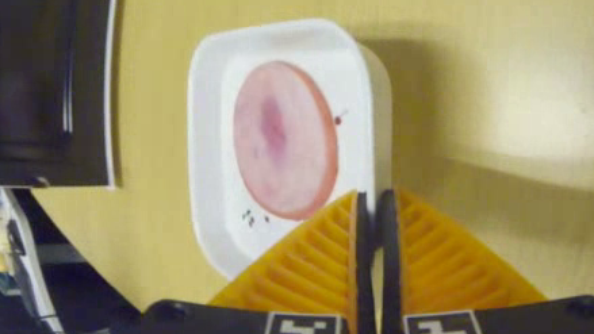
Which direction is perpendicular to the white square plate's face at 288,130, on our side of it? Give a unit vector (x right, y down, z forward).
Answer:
(-0.70, 0.14, -0.70)
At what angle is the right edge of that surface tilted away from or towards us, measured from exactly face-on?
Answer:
46 degrees towards
